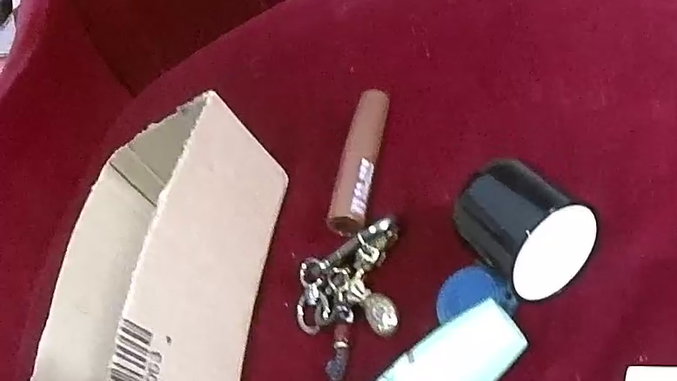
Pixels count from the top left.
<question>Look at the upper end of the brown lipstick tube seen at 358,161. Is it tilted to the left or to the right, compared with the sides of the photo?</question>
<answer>right</answer>
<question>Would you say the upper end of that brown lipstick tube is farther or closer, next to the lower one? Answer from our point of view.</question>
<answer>farther</answer>
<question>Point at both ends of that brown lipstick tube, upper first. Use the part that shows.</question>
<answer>376,89 and 343,235</answer>
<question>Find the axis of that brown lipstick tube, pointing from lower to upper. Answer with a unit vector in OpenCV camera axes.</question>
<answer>x=0.16, y=-0.82, z=0.55</answer>
